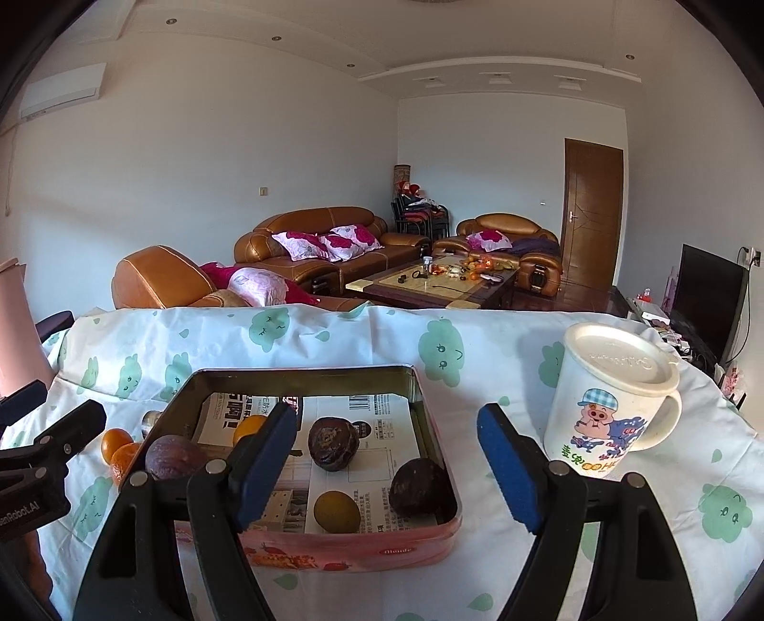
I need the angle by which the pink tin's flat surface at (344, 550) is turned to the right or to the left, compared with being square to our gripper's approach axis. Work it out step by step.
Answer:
Normal (right, down, forward): (0.08, 0.31, -0.95)
Fingers: (0.01, -0.19, 0.98)
Result: right by 5°
